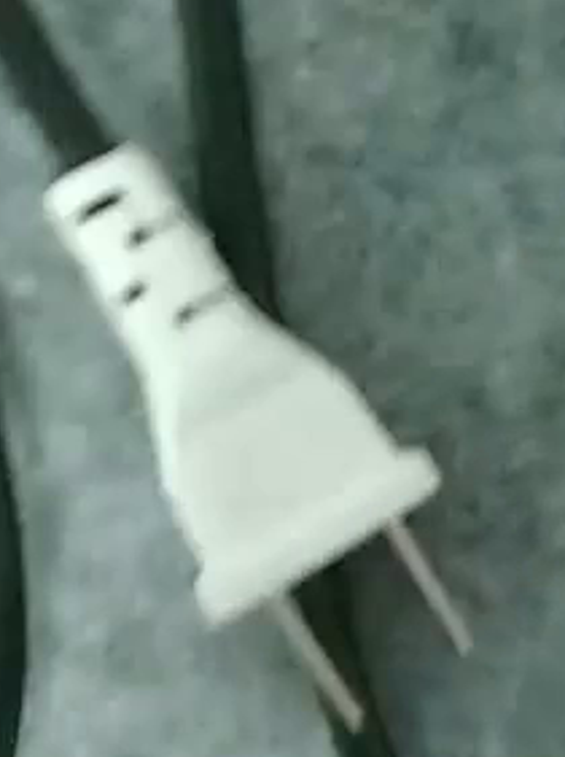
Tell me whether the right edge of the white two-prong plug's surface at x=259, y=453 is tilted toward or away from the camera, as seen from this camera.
Toward.
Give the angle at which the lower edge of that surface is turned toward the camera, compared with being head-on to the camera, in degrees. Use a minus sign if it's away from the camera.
-4
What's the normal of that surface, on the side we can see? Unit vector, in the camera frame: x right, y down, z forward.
x=-0.18, y=0.01, z=-0.98
